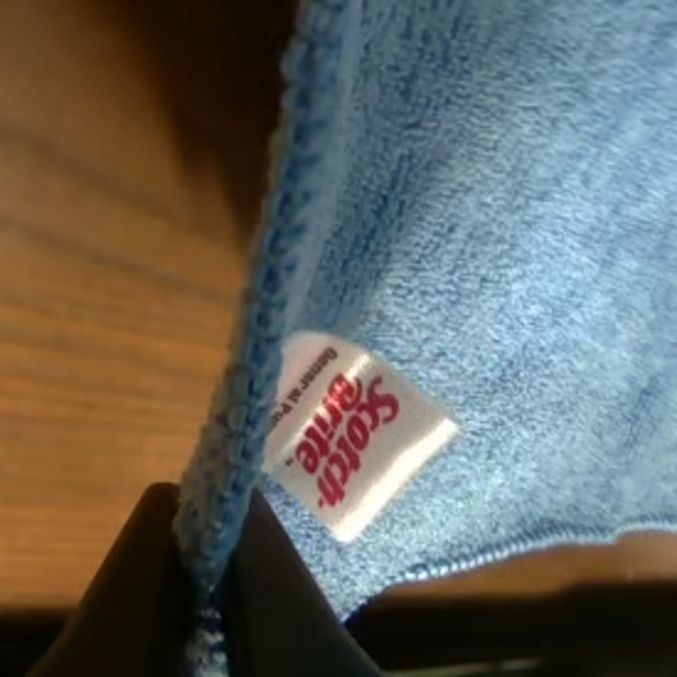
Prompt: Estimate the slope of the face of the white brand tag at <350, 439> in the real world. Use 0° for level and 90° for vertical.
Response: 20°

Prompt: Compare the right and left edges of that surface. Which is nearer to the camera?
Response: left

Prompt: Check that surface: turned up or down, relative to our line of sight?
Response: down

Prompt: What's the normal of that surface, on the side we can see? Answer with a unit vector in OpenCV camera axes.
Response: (0.56, 0.47, -0.68)

